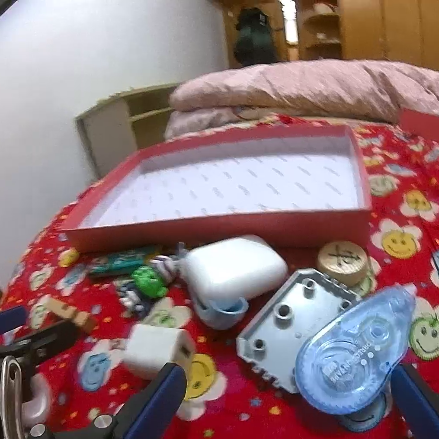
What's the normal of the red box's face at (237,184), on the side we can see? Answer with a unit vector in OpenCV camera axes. x=-0.26, y=-0.79, z=-0.55
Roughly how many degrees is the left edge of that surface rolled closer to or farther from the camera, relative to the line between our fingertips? farther by 5°
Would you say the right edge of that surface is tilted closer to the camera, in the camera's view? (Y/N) Y
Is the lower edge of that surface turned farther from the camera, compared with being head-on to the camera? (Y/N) N
